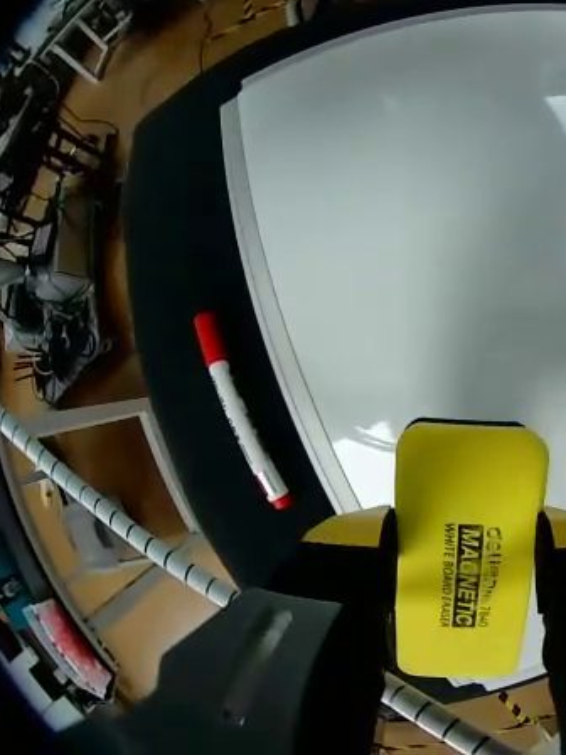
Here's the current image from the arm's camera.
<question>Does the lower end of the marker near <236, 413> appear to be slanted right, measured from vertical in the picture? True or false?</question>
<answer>True.</answer>
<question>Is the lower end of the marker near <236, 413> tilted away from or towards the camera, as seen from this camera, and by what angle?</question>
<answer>7° towards.</answer>
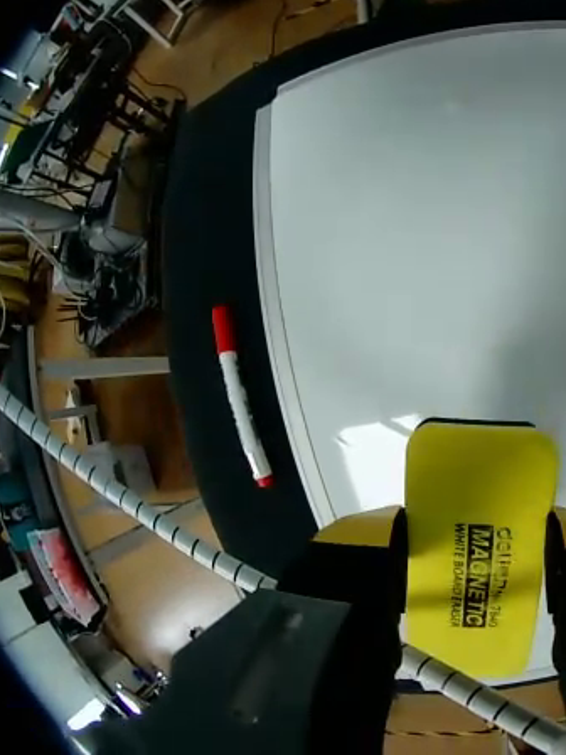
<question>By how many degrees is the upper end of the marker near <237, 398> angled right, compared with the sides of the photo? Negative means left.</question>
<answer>-15</answer>
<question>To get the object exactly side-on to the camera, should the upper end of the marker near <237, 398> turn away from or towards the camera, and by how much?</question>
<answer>Turn it 6° towards the camera.</answer>
